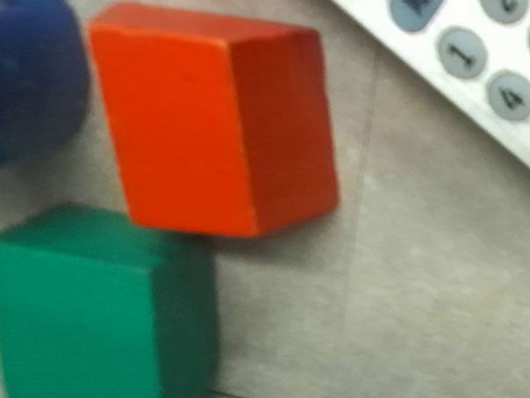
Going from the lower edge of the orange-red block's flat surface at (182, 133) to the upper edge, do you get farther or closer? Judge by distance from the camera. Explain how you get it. Normal (right, down, forward): (-0.34, 0.29, -0.89)
Result: closer
